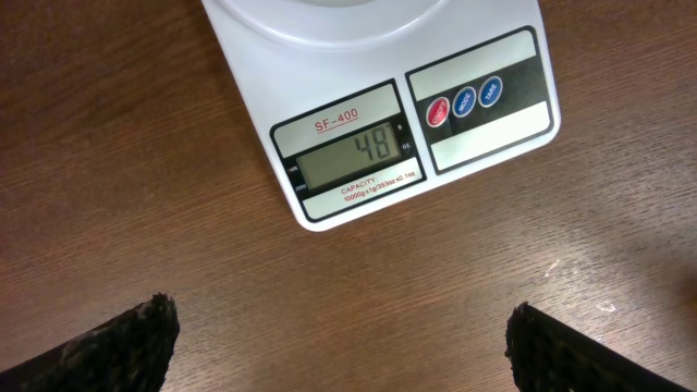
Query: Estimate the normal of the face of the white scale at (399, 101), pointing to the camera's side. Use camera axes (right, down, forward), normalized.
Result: [0.07, 0.26, -0.96]
